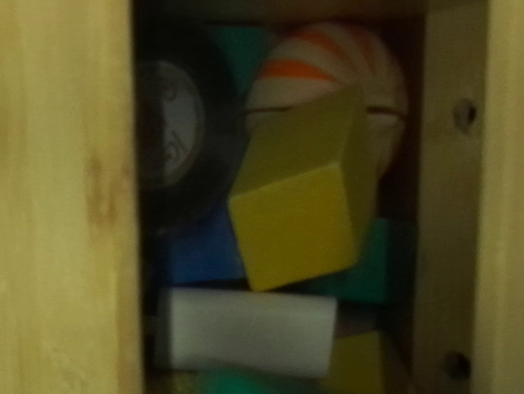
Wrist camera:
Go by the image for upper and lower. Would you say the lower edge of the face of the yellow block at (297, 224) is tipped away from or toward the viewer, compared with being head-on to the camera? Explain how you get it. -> Normal (right, down, forward): x=0.03, y=0.32, z=-0.95
Result: away
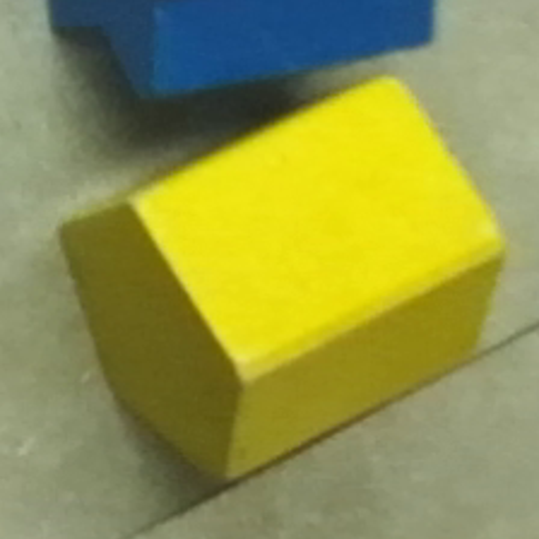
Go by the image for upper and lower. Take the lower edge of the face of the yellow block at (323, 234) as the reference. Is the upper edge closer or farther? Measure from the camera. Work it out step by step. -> Normal (right, down, forward): x=0.28, y=-0.32, z=-0.90
Result: farther
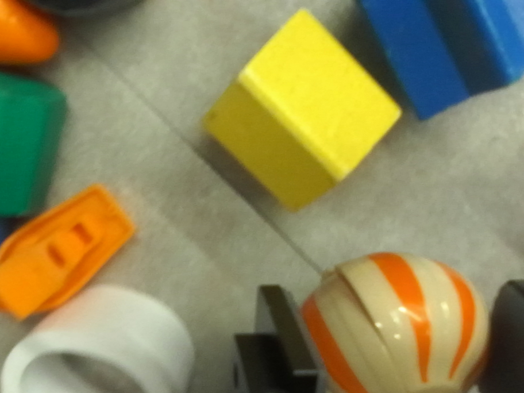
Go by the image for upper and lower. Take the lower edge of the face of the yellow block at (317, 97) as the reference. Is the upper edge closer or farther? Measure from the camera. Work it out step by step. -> Normal (right, down, forward): x=0.26, y=-0.11, z=-0.96
Result: farther
